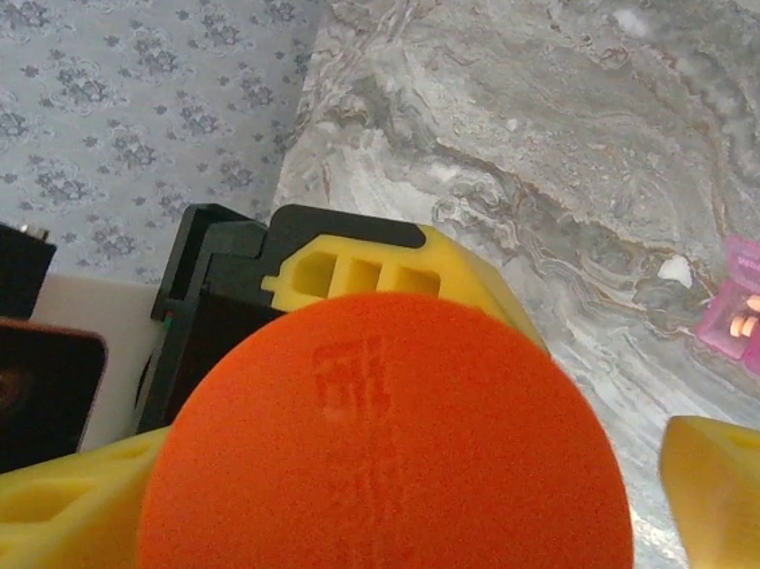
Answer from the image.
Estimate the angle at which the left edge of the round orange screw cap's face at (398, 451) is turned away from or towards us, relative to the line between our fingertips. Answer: 3 degrees towards us
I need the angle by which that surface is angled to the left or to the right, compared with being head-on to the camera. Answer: 2 degrees to the left
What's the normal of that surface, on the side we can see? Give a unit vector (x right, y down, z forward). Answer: (-0.06, -0.30, -0.95)
